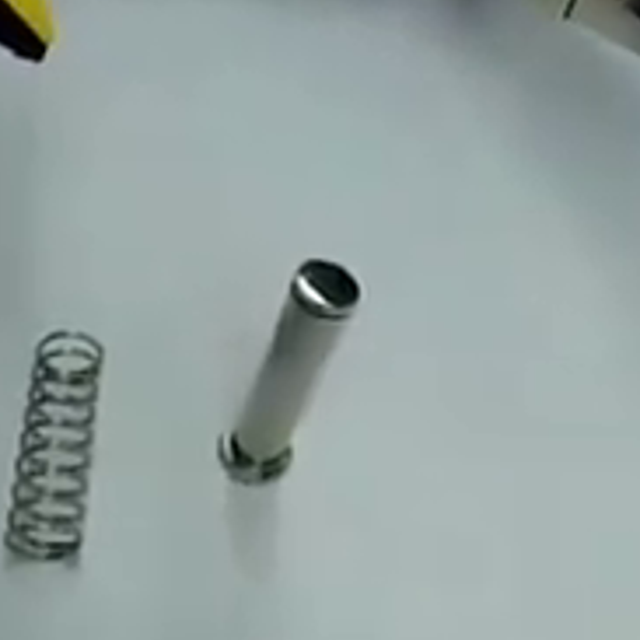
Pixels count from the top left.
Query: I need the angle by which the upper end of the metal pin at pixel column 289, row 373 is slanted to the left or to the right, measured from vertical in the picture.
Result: Right by 23°.
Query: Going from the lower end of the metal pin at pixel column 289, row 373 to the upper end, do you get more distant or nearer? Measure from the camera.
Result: Nearer.
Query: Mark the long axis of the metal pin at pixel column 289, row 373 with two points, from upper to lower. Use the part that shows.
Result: column 334, row 264 and column 242, row 483
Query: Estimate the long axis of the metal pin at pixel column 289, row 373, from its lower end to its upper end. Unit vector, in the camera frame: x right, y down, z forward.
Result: x=0.28, y=-0.64, z=-0.71
